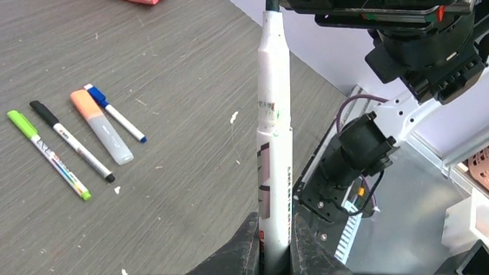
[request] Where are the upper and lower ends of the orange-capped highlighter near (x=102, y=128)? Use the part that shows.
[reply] (x=76, y=90) and (x=127, y=163)
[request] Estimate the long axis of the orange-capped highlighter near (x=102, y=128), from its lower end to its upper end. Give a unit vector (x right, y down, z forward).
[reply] [-0.58, -0.78, 0.22]
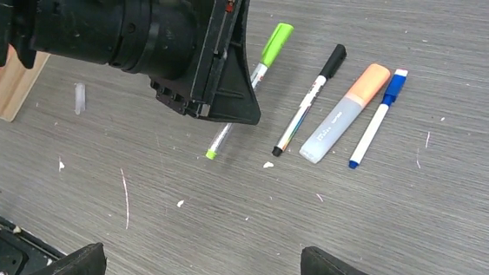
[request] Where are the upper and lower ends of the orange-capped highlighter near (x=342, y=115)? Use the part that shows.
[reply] (x=383, y=66) and (x=307, y=158)
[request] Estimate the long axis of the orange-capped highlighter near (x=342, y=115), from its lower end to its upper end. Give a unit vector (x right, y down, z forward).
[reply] [0.63, -0.76, 0.17]
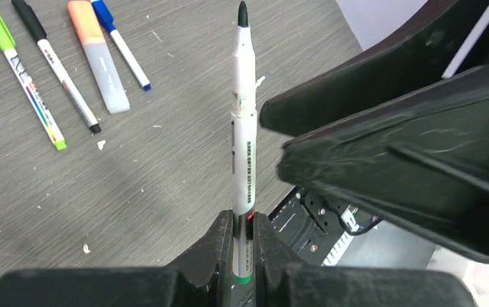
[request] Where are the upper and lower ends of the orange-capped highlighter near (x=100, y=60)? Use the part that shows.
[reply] (x=76, y=0) and (x=121, y=112)
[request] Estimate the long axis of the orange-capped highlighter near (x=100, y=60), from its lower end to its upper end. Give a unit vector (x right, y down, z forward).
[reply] [-0.34, -0.94, -0.02]
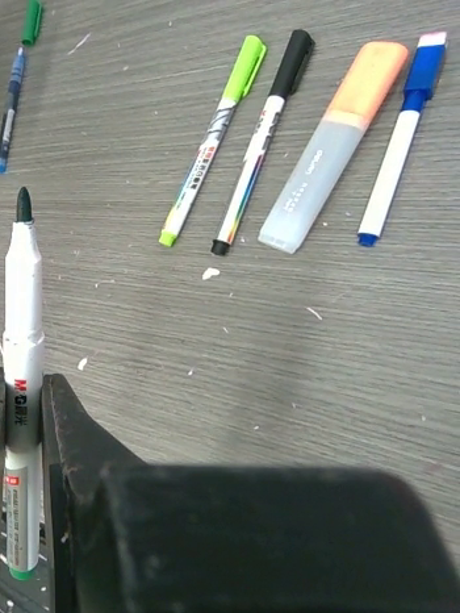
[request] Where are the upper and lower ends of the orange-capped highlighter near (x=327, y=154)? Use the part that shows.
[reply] (x=390, y=41) and (x=276, y=248)
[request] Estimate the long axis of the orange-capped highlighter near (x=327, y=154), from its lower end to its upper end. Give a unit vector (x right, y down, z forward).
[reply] [0.46, -0.89, 0.00]
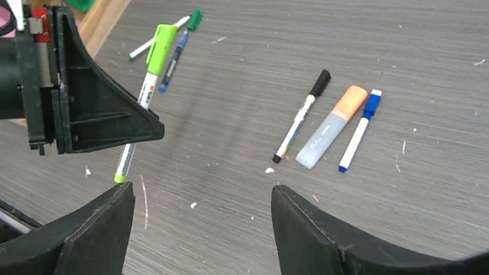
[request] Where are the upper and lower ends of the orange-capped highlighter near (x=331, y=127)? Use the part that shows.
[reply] (x=360, y=87) and (x=303, y=166)
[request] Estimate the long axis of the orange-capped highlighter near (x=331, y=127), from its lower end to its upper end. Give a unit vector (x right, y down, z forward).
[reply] [0.59, -0.79, 0.17]
